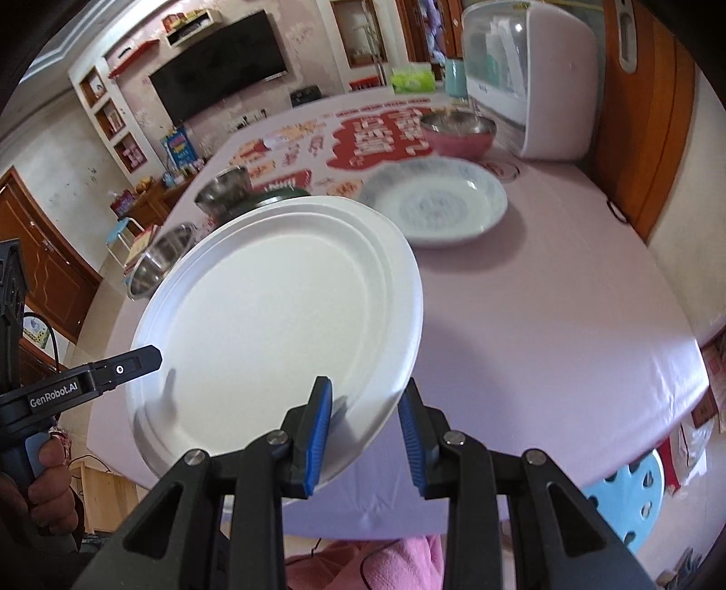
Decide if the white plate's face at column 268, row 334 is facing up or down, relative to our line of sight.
up

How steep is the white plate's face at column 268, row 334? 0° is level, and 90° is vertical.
3°

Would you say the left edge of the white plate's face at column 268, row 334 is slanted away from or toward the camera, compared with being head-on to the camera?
away from the camera

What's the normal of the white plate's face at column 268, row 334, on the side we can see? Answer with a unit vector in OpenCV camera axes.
[-0.26, -0.55, -0.79]

